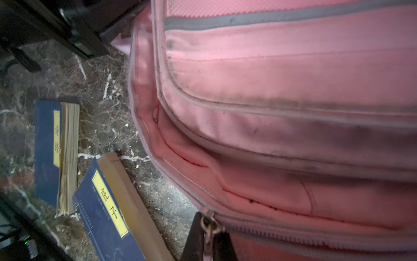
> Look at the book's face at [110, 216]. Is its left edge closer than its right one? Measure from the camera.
No.
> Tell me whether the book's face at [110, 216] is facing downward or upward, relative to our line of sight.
Downward.
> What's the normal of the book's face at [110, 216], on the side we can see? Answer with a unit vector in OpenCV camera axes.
x=-0.46, y=0.13, z=-0.88
